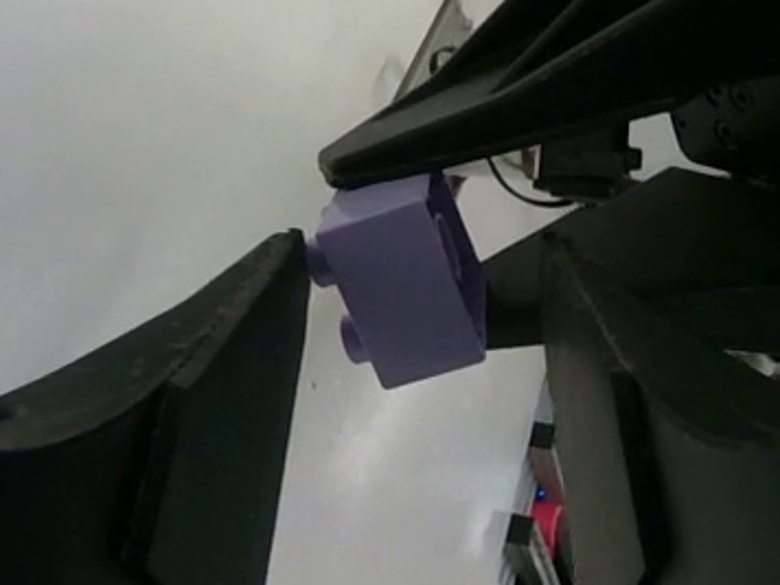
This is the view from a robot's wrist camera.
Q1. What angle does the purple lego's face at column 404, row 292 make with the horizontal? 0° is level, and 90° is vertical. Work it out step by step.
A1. Normal (right, down, forward): (-0.13, 0.46, -0.88)
Up: (0.91, 0.10, -0.41)
Result: 74 degrees.

